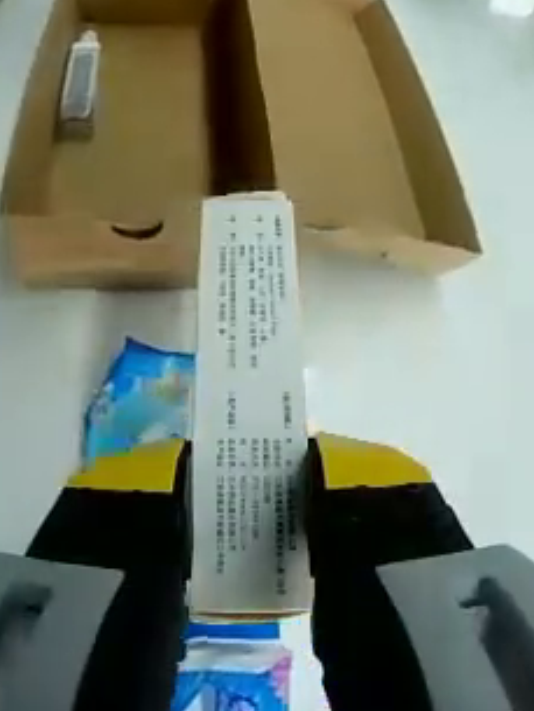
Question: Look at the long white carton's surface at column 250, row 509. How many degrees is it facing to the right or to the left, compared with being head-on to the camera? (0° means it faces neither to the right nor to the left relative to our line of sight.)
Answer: 2 degrees left.

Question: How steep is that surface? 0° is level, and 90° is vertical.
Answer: 15 degrees.

